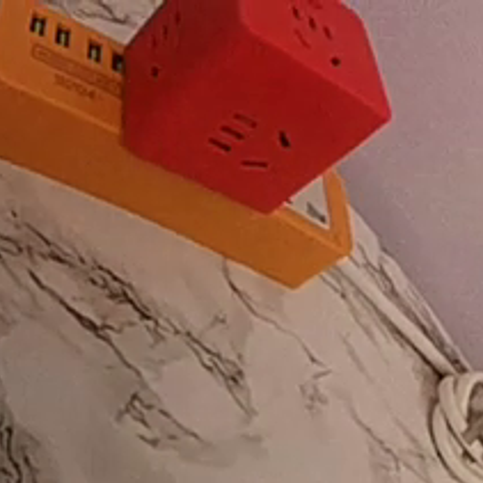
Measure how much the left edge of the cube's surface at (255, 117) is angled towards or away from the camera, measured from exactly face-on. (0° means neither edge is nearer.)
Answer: 4 deg towards
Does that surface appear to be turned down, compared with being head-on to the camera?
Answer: yep
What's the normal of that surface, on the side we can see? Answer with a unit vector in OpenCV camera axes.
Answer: x=0.03, y=0.79, z=-0.61
